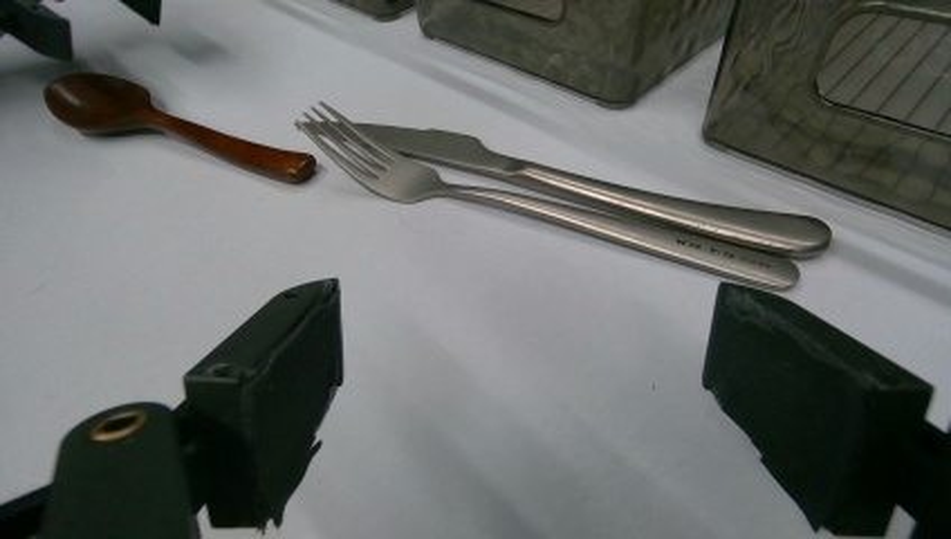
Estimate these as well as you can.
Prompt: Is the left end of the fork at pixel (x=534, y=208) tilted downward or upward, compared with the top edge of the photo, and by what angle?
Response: 14° up.

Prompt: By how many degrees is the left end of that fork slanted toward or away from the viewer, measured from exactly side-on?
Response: 22° away.

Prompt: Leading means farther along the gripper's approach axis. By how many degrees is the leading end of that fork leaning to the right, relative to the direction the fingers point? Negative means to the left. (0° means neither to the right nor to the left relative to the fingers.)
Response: -63

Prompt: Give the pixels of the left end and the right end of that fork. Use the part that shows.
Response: (x=291, y=147) and (x=798, y=276)

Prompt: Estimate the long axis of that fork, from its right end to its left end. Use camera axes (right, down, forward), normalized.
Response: (-0.88, -0.28, 0.37)

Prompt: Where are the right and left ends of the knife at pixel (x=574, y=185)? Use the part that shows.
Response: (x=824, y=254) and (x=355, y=126)

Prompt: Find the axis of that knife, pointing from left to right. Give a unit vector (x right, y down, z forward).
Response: (0.85, 0.32, -0.41)

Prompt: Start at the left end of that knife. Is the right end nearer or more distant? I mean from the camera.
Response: Nearer.

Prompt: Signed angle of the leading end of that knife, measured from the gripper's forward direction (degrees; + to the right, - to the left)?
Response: -60

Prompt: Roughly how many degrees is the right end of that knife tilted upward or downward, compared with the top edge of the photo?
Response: 15° down.

